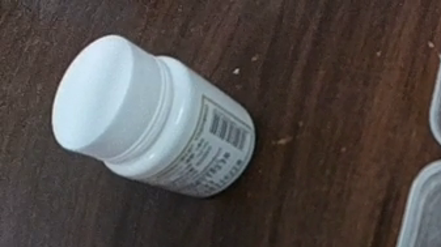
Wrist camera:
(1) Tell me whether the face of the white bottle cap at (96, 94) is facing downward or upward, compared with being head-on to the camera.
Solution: Up
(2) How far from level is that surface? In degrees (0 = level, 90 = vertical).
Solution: 2°
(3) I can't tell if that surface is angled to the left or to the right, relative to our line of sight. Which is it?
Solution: Left
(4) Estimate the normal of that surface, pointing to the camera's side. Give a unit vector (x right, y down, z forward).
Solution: (-0.48, -0.33, -0.82)
